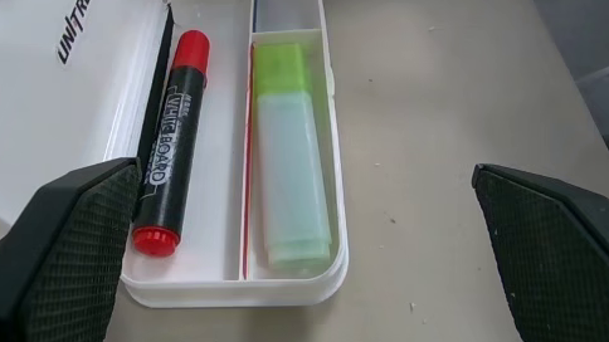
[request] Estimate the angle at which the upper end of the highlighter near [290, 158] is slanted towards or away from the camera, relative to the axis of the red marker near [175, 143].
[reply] 2° towards the camera.
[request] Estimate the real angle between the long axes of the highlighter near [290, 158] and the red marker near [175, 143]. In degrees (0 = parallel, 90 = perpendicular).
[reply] 6°.
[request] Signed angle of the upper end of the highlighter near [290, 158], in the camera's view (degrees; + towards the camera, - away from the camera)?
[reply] -35
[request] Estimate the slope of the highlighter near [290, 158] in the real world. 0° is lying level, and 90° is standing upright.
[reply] 2°.
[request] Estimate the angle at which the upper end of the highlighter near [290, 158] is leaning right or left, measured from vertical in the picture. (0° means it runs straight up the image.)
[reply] 6° left.
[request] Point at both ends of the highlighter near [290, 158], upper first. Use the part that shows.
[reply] [277, 41] and [302, 276]
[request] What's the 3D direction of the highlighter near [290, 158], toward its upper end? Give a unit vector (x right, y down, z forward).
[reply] (-0.10, -0.85, 0.51)
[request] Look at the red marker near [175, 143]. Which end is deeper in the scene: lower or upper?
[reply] The upper end.
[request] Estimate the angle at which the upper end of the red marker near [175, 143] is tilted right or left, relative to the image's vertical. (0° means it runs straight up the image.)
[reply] 10° right.
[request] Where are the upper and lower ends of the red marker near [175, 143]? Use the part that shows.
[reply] [195, 30] and [154, 257]
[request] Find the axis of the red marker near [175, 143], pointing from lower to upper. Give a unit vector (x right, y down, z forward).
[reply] (-0.01, -0.83, 0.55)
